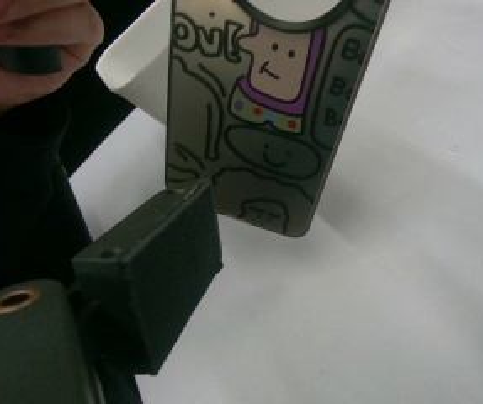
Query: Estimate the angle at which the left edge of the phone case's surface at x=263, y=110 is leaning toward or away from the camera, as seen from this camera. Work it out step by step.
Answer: Normal (right, down, forward): x=-0.35, y=0.55, z=-0.76
Result: Away by 19 degrees.
